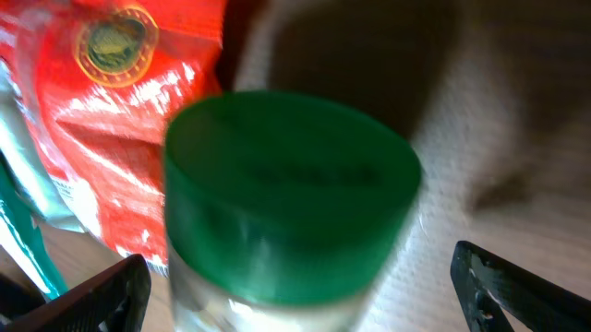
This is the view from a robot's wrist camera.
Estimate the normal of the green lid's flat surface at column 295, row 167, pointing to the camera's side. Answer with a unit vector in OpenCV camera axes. x=0.19, y=-0.69, z=-0.70
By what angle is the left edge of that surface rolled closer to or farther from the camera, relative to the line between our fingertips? 11° closer.
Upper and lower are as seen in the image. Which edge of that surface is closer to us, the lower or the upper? Lower.
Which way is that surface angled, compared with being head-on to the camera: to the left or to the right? Right.
